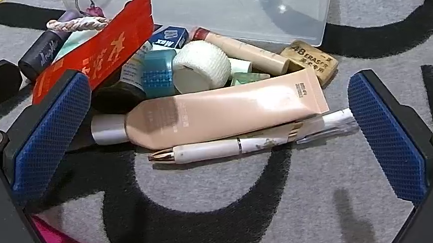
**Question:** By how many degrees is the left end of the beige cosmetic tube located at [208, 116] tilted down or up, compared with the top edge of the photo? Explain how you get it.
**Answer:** Ends: left [91, 133]; right [323, 87]
Result: Down by 11°.

